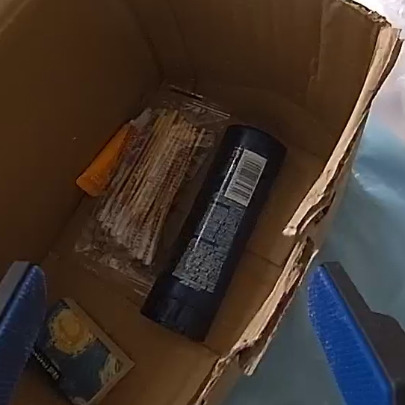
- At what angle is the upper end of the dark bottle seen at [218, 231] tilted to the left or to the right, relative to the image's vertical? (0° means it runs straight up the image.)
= Right by 25 degrees
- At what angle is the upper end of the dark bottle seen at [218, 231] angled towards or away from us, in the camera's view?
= Away by 5 degrees
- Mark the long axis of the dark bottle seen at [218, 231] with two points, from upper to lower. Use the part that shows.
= [263, 131] and [172, 330]
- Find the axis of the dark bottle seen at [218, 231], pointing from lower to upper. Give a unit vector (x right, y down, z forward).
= x=0.42, y=-0.90, z=0.13
